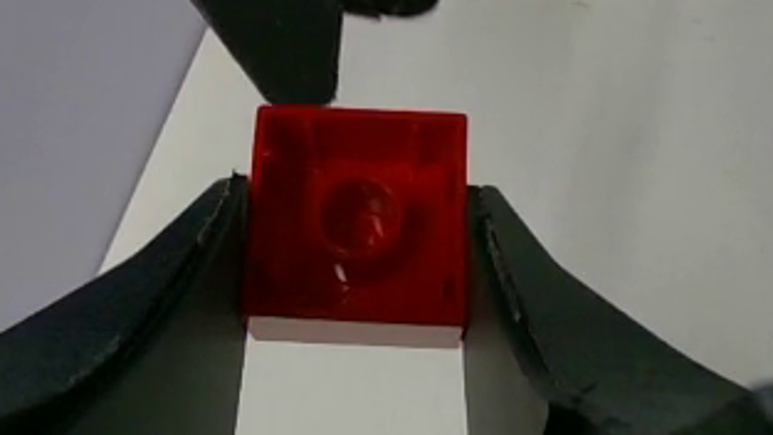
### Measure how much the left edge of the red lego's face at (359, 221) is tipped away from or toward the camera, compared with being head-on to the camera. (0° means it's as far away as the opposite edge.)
away from the camera by 5 deg

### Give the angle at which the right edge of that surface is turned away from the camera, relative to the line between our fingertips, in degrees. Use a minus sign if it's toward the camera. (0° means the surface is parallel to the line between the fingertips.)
-3

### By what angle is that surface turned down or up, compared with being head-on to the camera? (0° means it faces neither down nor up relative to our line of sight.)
up by 15 deg

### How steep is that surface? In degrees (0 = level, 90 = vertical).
31 deg

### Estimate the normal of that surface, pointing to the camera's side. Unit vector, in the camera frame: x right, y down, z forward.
(-0.06, -0.27, -0.96)

